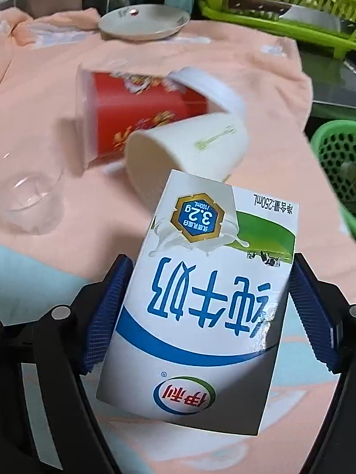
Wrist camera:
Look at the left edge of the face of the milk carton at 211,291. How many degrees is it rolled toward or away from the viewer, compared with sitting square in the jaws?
5° toward the viewer

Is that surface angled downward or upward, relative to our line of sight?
Upward

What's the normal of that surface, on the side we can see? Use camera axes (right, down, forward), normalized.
(0.00, -0.40, -0.92)

